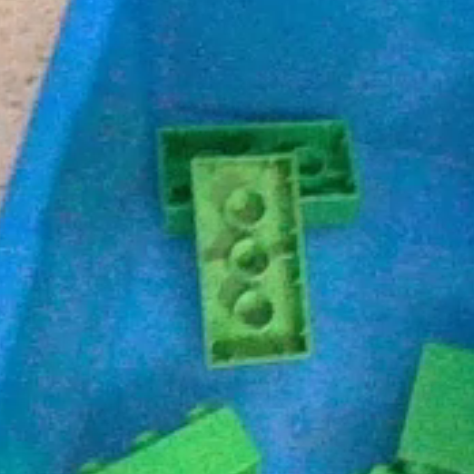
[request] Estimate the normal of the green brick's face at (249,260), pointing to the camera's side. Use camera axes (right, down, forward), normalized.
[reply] x=0.02, y=-0.20, z=-0.98
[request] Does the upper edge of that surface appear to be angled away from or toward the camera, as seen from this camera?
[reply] away from the camera
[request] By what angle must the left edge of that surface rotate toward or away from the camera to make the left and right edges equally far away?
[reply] turn it away from the camera by 2 degrees
